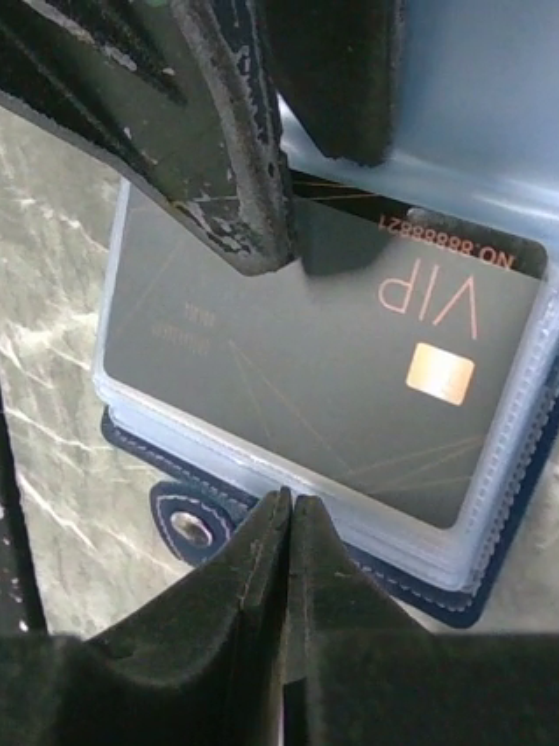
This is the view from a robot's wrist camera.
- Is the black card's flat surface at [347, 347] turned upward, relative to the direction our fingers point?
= Yep.
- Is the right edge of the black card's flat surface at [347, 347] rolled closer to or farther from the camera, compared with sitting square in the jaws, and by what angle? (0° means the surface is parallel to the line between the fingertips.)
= Closer to the camera by 25 degrees.
